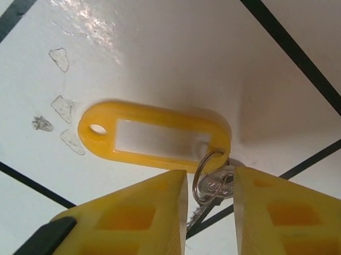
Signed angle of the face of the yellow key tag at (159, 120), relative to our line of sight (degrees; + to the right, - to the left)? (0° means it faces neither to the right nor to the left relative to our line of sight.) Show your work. Normal (right, down, forward): x=-0.07, y=0.61, z=-0.79
Result: -7
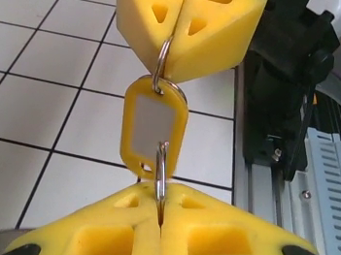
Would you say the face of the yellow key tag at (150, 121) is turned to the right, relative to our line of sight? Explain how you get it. Normal (right, down, forward): x=-0.37, y=0.43, z=-0.82
Result: No.
